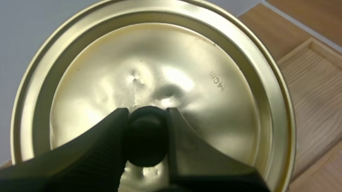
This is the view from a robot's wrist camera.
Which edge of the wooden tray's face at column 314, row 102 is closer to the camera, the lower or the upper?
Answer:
lower
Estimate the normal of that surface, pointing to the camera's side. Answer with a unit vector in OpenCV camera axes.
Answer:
[-0.16, -0.43, -0.89]
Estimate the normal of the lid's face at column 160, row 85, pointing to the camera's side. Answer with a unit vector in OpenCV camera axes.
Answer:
[-0.05, 0.07, -1.00]
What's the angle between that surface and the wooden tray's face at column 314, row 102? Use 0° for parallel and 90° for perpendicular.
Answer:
30°
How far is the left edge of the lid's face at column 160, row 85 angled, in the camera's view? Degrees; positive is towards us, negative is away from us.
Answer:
-6
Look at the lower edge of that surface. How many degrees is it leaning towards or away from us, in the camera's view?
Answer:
1° away
